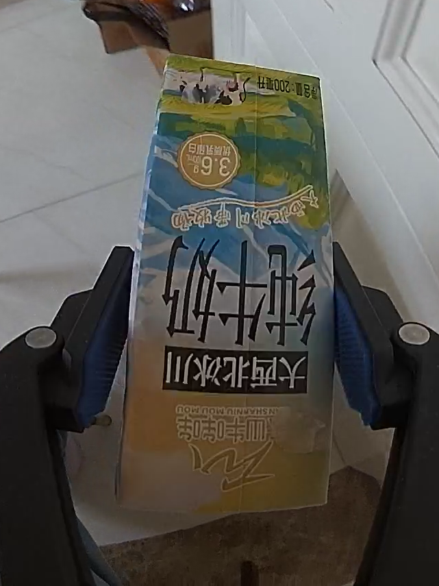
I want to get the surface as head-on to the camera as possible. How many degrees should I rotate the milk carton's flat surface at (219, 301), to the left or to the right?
turn it left by 7 deg
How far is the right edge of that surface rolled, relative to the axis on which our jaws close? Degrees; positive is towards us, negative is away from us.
-7
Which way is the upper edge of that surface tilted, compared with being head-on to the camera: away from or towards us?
away
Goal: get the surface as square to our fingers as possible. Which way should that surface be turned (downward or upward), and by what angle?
turn it down by 44 deg
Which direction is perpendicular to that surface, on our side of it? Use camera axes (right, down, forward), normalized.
(0.12, -0.16, -0.98)
